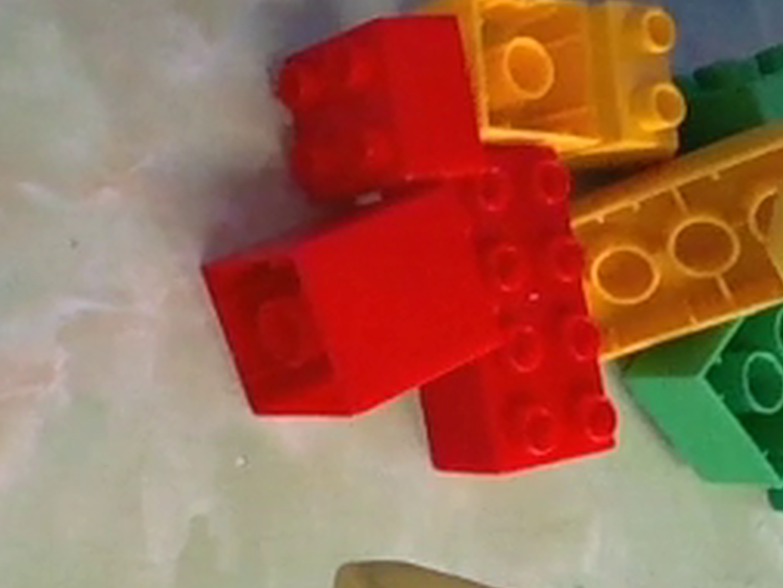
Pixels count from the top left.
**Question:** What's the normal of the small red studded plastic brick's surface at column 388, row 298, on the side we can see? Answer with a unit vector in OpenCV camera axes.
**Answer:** [0.61, -0.09, -0.78]

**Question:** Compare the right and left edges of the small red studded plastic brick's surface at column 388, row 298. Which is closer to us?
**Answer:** The left edge

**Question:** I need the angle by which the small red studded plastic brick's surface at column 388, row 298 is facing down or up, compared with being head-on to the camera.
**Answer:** Up by 6°

